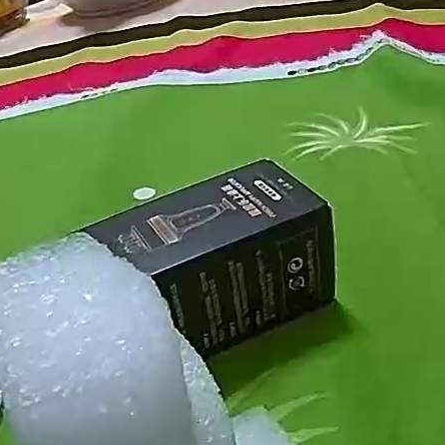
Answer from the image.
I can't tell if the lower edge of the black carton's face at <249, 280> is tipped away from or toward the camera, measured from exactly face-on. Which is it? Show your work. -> Normal (right, down, forward): x=0.43, y=0.35, z=-0.83
Result: Away from the camera
